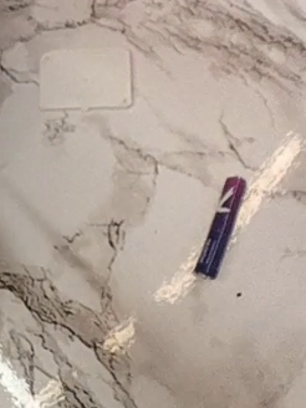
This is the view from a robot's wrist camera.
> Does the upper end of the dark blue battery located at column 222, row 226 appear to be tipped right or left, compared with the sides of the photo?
Right
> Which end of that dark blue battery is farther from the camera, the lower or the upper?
Upper
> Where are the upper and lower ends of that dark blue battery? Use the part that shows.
column 237, row 176 and column 204, row 276
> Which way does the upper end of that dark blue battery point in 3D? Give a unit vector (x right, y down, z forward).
(0.35, -0.91, 0.24)
